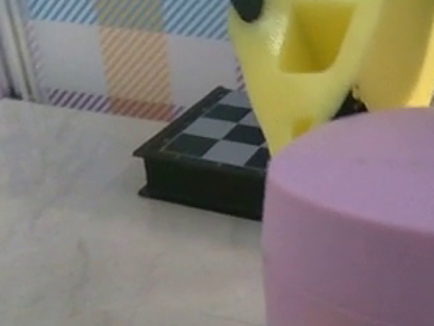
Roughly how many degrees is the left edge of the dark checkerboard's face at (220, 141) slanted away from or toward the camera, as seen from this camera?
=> away from the camera by 5°
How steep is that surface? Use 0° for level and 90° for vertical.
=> 0°
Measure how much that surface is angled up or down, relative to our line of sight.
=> up by 65°
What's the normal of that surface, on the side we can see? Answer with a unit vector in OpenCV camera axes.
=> x=-0.04, y=-0.89, z=-0.46
